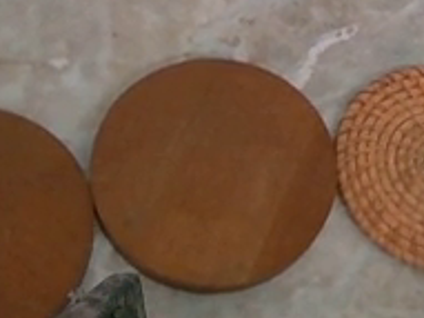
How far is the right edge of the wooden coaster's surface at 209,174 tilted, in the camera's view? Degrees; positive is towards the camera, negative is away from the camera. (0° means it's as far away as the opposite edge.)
-6
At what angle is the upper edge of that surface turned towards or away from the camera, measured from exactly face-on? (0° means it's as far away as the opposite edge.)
Away from the camera by 24°
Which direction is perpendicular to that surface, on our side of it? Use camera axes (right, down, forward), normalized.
[0.10, -0.42, -0.90]
